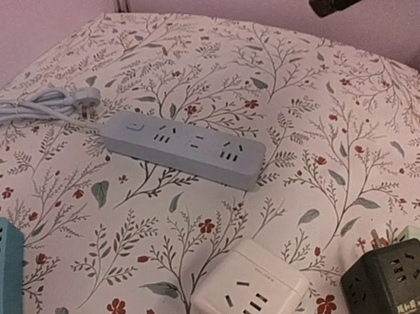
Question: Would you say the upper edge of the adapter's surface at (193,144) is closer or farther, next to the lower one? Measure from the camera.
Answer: farther

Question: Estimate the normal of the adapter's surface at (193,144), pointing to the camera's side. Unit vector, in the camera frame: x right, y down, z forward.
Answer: (-0.04, -0.65, -0.76)

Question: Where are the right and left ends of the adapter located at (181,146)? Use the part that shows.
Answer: (261,170) and (102,126)

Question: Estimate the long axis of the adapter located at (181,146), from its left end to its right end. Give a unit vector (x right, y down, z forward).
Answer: (0.92, 0.27, -0.28)

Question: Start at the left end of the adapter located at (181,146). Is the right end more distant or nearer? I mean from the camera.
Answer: nearer

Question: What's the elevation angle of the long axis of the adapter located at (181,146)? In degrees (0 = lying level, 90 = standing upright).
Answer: 0 deg

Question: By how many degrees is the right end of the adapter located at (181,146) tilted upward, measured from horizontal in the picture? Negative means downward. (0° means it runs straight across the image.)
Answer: -16

